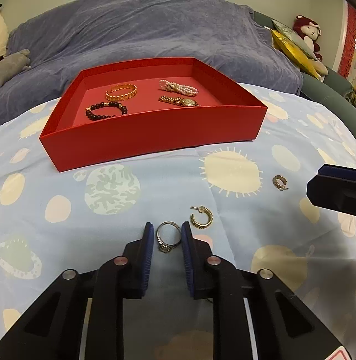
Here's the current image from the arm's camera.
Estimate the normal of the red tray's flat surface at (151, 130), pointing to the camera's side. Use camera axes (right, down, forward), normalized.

[0.28, 0.77, -0.58]

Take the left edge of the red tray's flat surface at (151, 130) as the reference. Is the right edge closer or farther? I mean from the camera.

farther

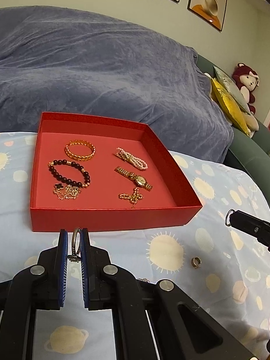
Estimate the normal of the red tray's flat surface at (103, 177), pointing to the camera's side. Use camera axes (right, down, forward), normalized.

[0.37, -0.69, -0.62]

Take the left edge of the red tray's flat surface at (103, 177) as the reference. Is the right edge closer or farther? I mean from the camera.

farther

